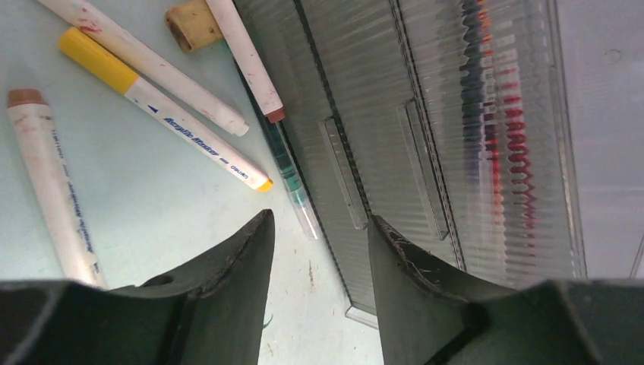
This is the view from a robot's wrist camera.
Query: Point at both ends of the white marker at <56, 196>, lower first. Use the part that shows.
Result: <87, 294> and <21, 89>
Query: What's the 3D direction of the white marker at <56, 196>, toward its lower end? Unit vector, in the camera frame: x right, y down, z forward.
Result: (0.14, 0.97, 0.20)
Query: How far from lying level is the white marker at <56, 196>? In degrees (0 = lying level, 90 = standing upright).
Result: 3°
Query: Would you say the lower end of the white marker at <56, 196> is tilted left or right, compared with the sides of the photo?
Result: right
